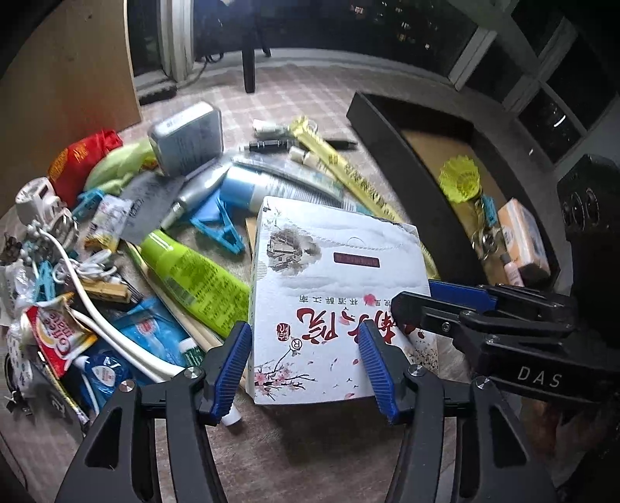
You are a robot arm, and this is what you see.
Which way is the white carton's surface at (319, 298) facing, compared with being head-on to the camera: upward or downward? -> Up
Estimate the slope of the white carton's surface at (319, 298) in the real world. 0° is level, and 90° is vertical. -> 6°
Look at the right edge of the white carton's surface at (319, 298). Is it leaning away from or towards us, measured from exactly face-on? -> Away
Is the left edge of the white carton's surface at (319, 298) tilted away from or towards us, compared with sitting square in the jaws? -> Towards
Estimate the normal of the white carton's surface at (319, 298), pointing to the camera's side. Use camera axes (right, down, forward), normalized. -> [0.28, -0.44, -0.85]
